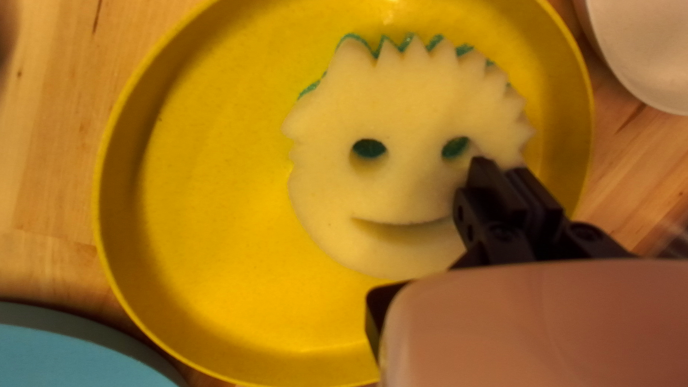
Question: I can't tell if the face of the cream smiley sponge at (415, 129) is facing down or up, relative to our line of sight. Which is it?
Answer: Down.

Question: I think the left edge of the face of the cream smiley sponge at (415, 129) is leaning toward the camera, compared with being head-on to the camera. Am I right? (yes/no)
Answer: Yes.

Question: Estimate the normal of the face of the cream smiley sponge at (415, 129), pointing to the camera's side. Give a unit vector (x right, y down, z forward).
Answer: [0.10, 0.47, -0.88]

